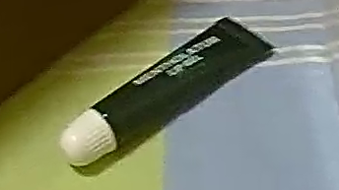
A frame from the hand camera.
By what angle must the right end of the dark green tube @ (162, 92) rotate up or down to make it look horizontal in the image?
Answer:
Turn it 36° down.
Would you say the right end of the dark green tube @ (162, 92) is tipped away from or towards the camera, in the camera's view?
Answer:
Away.
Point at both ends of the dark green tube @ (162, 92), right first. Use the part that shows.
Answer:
(258, 25) and (67, 162)
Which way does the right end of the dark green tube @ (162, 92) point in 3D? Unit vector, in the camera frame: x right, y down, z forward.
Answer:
x=0.73, y=-0.52, z=0.44
